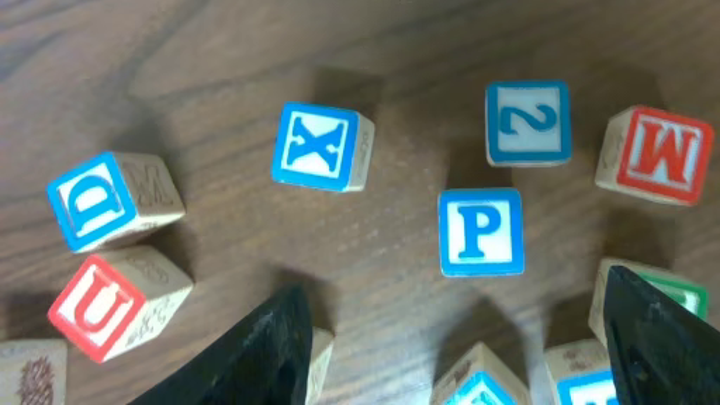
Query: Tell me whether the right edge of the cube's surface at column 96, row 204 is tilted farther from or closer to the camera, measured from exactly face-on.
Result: Closer to the camera.
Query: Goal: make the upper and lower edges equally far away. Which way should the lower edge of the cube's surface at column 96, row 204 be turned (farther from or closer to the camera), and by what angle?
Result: Turn it farther from the camera by 1 deg.
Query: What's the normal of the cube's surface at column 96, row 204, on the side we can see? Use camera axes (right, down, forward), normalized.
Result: x=-0.25, y=0.00, z=-0.97
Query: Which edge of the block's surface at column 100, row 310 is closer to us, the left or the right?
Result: The right edge.
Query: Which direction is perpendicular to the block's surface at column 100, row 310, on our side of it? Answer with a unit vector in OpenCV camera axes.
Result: x=-0.24, y=0.03, z=-0.97
